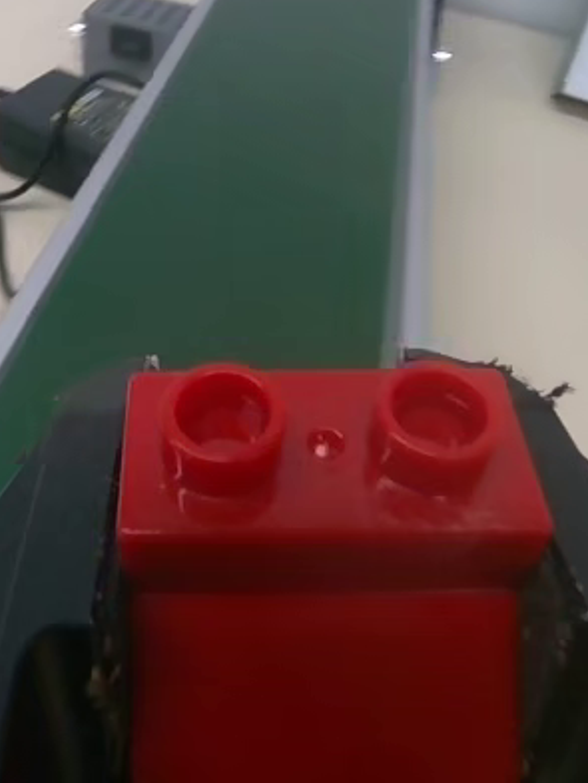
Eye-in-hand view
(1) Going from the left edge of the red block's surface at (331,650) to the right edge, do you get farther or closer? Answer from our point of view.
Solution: farther
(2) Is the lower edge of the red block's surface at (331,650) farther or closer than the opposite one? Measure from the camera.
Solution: farther
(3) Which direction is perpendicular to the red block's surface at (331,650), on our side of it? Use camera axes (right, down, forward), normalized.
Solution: x=0.10, y=0.25, z=-0.96
